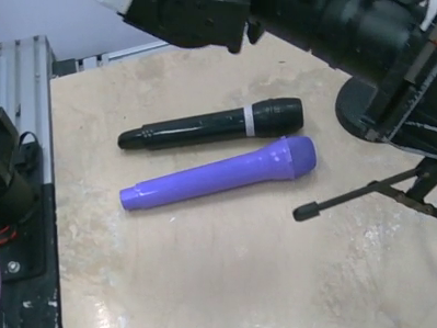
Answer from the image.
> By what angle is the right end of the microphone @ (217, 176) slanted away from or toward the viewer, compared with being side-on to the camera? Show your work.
Ends: right (315, 152); left (121, 201)
Axis, left to right (right, down, forward): (0.97, -0.24, -0.07)
Result: 5 degrees toward
